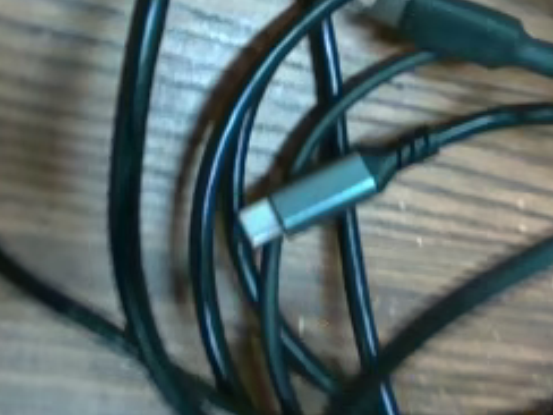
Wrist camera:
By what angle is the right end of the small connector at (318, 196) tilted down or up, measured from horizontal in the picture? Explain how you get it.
Ends: right (396, 161); left (243, 231)
Result: Up by 25°.

